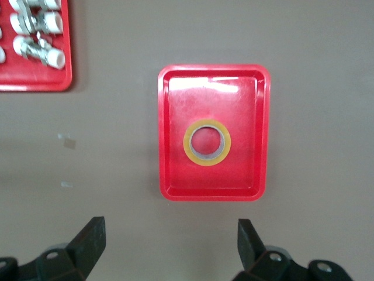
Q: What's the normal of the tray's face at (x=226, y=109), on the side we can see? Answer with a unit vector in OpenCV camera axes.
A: (-0.04, 0.13, -0.99)
